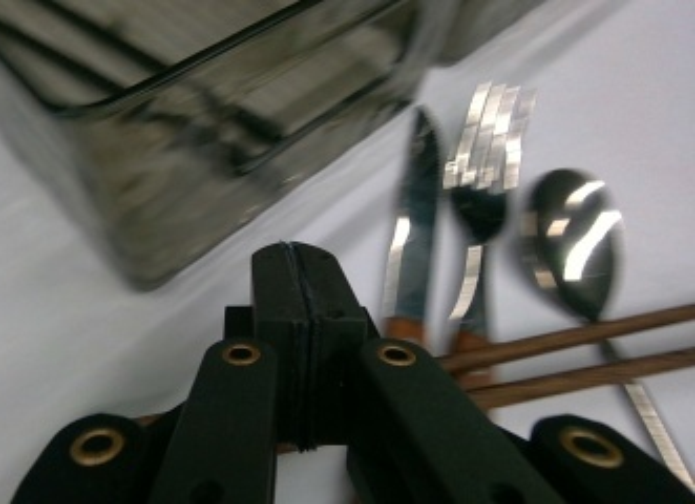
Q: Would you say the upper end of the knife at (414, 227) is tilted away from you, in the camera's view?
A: yes
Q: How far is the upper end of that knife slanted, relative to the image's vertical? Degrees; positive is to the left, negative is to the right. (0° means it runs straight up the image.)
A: -9
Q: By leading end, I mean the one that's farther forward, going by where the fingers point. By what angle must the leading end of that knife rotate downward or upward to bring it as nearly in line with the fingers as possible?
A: turn it down by 39°
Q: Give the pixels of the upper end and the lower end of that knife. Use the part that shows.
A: (432, 108) and (397, 340)
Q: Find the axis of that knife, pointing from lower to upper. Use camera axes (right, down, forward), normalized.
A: (0.19, -0.79, 0.58)
